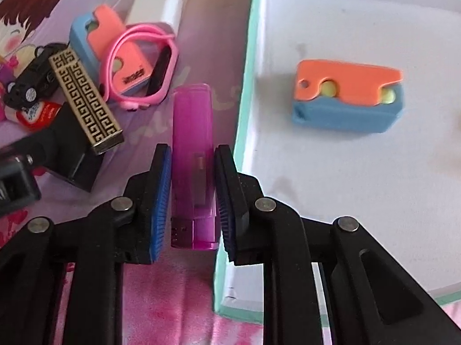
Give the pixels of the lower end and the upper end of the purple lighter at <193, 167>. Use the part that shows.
<194, 250> and <191, 84>

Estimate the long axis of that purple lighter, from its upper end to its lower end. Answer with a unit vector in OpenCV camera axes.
(0.07, 0.98, -0.19)

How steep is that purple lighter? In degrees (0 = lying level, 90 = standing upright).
2°

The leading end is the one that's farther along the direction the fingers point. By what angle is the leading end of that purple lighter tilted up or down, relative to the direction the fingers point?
45° up

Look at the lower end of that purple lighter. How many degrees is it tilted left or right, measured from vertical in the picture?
1° right

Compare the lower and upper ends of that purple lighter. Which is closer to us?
the lower end

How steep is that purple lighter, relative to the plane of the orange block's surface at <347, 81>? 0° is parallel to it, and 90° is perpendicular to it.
0°

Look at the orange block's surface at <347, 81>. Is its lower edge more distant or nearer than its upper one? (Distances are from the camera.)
nearer

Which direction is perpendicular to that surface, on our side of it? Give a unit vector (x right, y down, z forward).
(-0.12, -0.18, -0.98)

